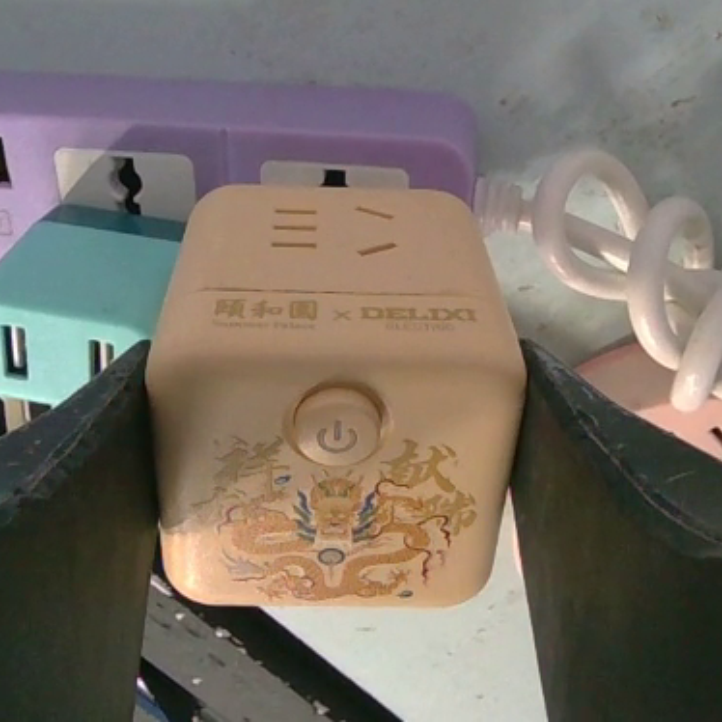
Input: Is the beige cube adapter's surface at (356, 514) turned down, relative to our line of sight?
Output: Yep.
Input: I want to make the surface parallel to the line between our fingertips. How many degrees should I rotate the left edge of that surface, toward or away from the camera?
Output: Turn it away from the camera by 3°.
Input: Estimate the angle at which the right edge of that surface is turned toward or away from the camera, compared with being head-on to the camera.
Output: Away by 4°.
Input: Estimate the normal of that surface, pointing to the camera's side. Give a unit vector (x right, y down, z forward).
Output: x=0.06, y=0.47, z=-0.88
